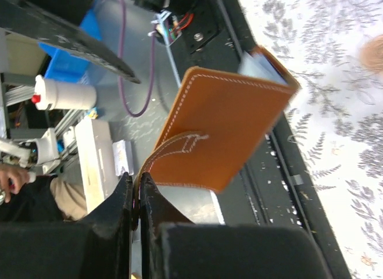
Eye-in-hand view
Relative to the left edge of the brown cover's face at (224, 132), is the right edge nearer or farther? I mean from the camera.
Farther
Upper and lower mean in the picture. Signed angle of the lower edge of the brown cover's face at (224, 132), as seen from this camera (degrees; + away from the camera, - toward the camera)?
36
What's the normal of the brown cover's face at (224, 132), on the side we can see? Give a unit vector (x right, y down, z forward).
[0.32, 0.55, -0.77]
